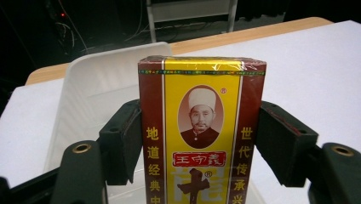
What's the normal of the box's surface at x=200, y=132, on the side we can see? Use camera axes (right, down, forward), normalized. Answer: [-0.01, 0.25, -0.97]
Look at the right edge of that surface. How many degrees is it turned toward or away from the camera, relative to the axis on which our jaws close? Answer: 0 deg
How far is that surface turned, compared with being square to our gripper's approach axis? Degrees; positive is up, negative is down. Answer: 3
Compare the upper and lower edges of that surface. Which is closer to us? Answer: The upper edge
